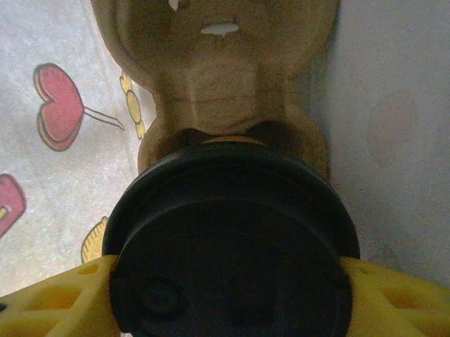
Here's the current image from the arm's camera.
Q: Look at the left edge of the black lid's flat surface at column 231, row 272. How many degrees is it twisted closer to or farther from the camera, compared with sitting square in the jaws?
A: Farther by 2 deg.
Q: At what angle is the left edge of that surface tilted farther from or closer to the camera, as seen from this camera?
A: Farther by 2 deg.
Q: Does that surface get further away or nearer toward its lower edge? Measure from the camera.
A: Further away.
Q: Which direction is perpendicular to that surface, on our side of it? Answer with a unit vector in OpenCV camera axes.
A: (-0.05, 0.29, -0.96)
